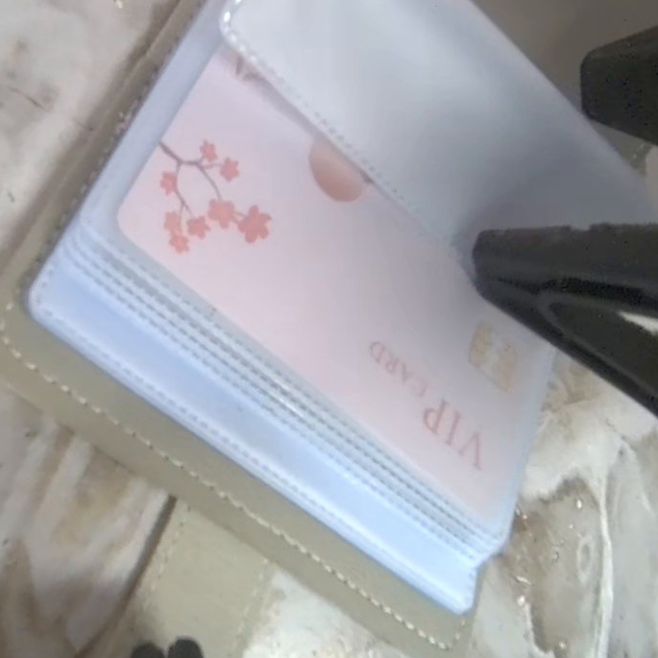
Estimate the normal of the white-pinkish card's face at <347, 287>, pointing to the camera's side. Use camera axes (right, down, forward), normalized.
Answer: [0.60, -0.16, -0.78]
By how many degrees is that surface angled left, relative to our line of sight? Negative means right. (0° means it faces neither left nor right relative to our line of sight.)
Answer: -39
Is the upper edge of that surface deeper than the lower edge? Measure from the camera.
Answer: Yep
